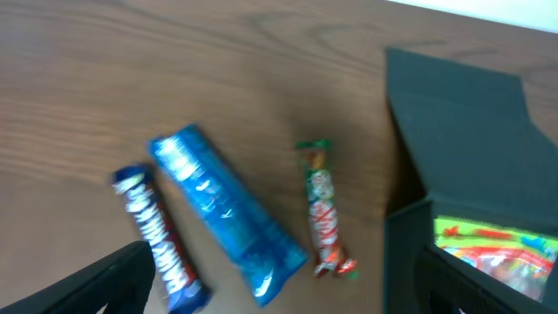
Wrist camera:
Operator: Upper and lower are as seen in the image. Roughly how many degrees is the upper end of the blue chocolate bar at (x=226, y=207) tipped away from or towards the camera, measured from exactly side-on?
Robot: 9° away from the camera
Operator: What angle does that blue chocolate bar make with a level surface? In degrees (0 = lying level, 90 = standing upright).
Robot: 4°
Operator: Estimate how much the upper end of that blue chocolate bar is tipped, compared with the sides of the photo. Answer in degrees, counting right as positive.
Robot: -37
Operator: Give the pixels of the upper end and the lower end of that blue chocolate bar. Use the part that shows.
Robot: (x=168, y=129) and (x=285, y=286)
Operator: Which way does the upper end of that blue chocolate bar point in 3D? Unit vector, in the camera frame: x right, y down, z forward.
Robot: x=-0.62, y=-0.77, z=0.16
